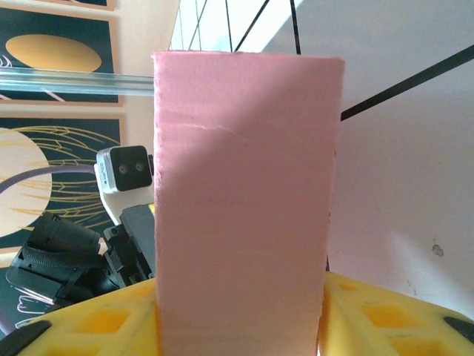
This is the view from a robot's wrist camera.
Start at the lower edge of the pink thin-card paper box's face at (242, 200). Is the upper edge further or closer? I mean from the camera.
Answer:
closer
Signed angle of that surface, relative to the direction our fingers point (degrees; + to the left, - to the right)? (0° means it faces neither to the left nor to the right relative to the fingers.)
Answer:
-2
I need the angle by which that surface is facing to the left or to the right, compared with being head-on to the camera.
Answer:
right by 2°
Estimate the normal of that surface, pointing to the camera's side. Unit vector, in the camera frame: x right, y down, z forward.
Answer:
[0.02, 0.17, -0.99]
